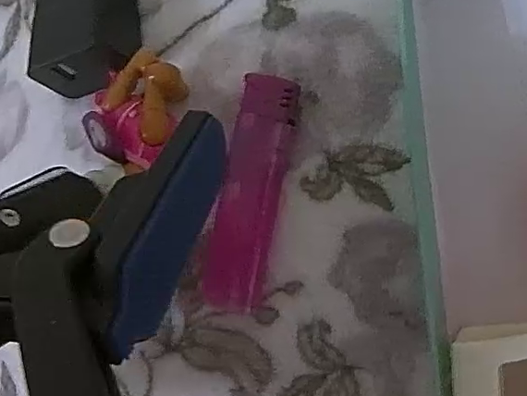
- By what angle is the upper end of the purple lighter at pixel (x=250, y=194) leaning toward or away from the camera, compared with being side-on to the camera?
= 3 degrees toward
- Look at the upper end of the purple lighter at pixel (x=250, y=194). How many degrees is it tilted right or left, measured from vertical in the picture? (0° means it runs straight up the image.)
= 13 degrees right
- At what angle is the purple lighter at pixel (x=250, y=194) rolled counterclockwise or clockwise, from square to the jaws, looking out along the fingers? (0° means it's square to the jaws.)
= 14 degrees clockwise
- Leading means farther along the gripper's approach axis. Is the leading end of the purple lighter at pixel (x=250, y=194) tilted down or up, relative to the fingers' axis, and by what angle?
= 52 degrees up
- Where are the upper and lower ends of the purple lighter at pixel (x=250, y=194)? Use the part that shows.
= (x=278, y=76) and (x=224, y=310)
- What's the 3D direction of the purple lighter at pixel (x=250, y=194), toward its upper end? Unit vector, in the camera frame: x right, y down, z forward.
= x=0.23, y=-0.97, z=-0.05
